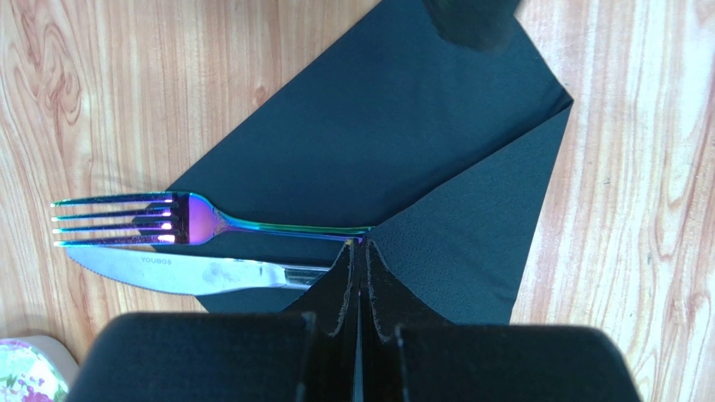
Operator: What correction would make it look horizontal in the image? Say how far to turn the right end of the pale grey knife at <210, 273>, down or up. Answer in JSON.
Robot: {"turn": "up", "degrees": 4}
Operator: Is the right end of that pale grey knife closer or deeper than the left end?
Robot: Closer.
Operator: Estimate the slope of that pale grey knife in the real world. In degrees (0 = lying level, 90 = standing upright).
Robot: 0 deg.
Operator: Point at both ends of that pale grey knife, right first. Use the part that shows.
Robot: <327, 281> and <62, 264>
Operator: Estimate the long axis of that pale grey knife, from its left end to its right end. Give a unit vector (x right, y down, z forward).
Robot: x=0.99, y=0.04, z=-0.10
